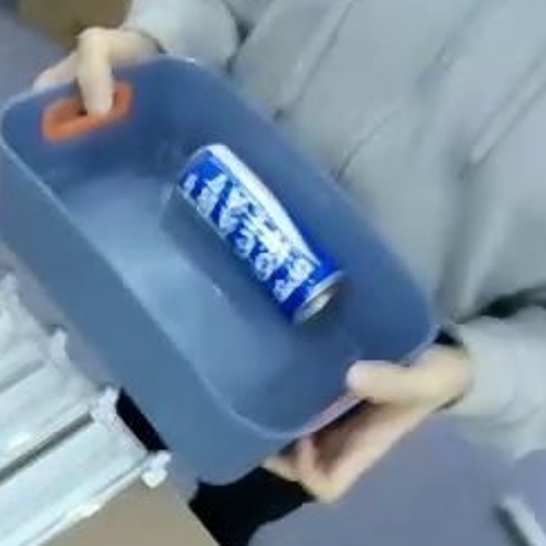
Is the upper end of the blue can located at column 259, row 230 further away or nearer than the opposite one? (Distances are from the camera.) further away
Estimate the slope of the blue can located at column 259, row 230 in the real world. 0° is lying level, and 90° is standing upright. 2°
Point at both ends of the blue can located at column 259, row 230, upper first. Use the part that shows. column 191, row 156 and column 324, row 307
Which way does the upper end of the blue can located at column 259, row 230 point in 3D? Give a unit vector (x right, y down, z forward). (-0.63, -0.75, 0.20)
